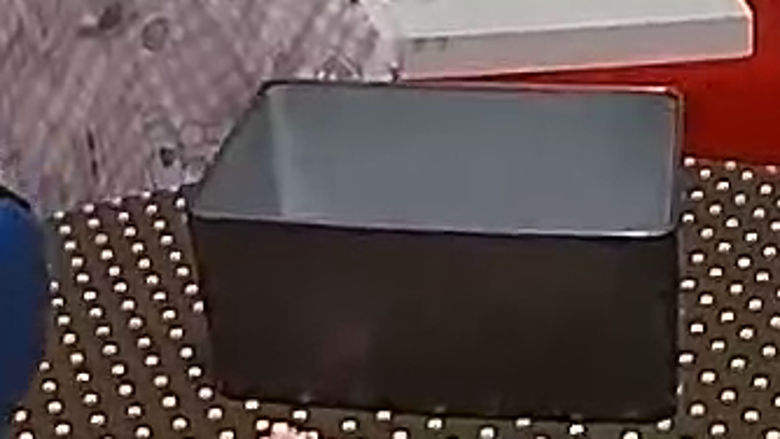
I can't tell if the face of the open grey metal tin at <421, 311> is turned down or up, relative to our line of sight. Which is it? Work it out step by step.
Normal (right, down, forward): [-0.20, 0.53, -0.83]
Result: Down.
